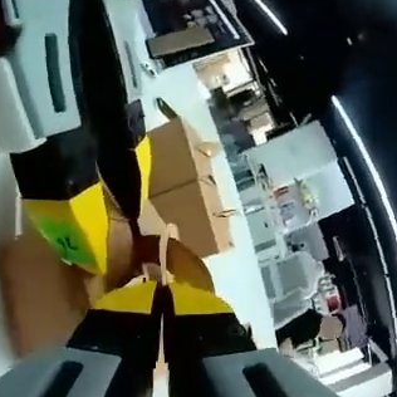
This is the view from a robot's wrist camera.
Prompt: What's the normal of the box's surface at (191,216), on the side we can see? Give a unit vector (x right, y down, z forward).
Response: x=-0.35, y=-0.14, z=-0.93

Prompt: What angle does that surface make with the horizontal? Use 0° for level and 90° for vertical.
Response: 90 deg.

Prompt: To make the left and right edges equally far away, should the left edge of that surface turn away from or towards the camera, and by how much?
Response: Turn it 22 deg towards the camera.

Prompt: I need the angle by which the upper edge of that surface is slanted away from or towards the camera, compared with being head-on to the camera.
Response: 5 deg away.

